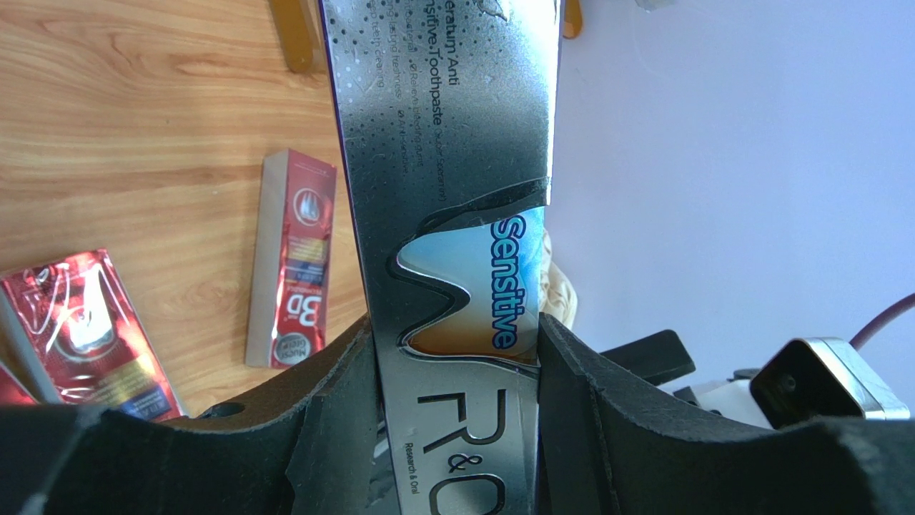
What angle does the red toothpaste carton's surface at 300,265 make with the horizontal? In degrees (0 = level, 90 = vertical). 1°
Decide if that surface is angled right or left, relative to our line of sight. right
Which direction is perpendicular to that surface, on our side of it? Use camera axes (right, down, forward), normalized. [0.80, -0.09, -0.59]
